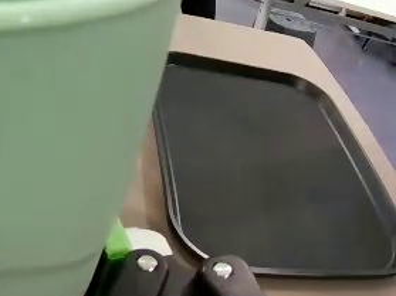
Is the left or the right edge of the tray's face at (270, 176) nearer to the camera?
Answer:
Left
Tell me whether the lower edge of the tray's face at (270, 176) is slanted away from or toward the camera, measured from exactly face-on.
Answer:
Toward
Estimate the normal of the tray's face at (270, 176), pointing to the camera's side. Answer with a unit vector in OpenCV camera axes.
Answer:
(0.33, -0.77, -0.54)
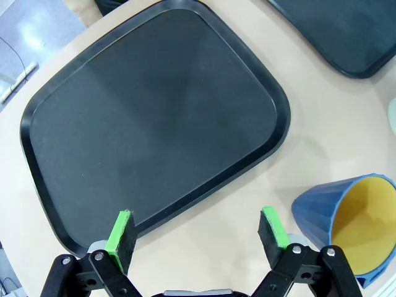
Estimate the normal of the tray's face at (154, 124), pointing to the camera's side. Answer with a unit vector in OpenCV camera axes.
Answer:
(-0.11, -0.14, -0.98)
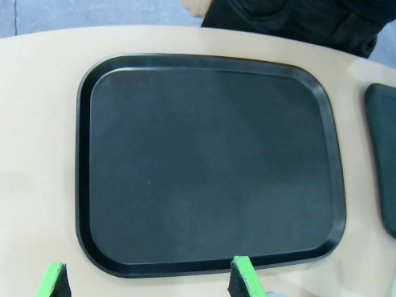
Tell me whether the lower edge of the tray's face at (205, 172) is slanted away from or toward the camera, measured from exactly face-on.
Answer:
Toward
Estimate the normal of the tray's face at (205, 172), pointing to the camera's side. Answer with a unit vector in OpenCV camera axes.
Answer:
(0.22, -0.26, -0.94)
